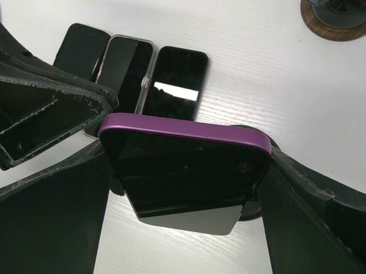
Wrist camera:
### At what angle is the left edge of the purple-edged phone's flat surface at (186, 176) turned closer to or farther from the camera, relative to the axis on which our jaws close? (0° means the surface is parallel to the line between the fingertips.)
Farther by 6°

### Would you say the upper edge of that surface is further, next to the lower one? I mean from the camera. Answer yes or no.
No

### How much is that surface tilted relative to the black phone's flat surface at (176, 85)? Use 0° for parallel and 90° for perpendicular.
57°

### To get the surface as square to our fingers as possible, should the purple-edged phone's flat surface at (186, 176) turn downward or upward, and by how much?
0°

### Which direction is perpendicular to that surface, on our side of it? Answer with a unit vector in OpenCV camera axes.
[-0.12, 0.82, -0.56]

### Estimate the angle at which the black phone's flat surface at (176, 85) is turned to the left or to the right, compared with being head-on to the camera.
Left by 18°

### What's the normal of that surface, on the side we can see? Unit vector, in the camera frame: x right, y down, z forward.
[-0.28, -0.04, -0.96]

